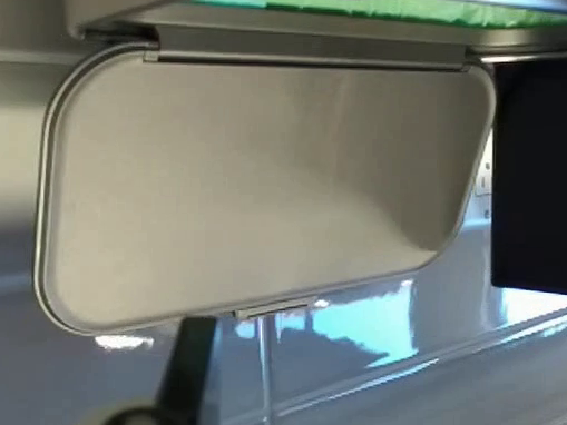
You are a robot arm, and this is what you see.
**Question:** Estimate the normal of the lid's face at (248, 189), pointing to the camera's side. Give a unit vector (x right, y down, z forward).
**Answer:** x=0.60, y=0.38, z=-0.71

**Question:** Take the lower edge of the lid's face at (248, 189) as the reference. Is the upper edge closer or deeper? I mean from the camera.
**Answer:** closer

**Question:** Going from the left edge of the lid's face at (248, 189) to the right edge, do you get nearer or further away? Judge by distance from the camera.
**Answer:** further away

